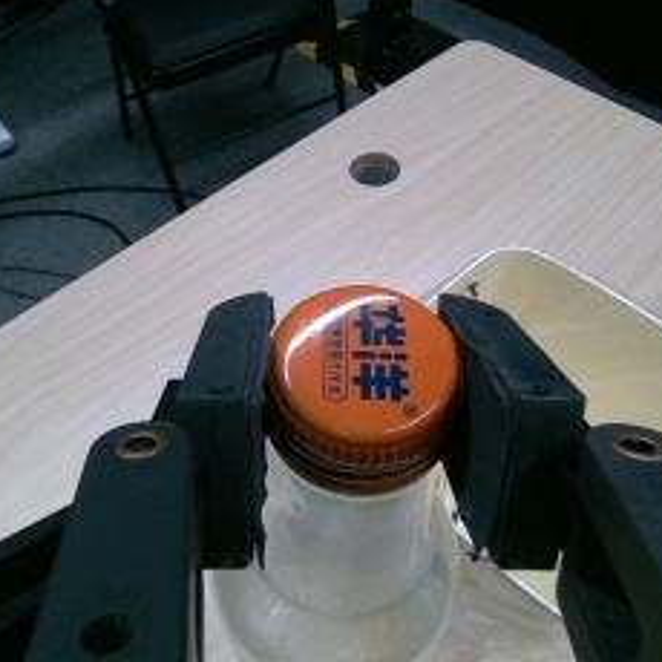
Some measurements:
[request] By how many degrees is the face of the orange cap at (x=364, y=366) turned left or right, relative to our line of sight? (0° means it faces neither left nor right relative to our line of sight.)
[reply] 5° right
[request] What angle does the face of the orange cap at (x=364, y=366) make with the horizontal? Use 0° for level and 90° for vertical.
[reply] 6°
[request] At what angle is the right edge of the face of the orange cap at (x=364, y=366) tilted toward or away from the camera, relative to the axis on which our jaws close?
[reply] 0°
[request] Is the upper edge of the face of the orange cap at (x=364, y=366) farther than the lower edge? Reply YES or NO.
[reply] YES
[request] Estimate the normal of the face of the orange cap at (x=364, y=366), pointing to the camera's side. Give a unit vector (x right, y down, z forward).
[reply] [0.03, -0.63, -0.78]
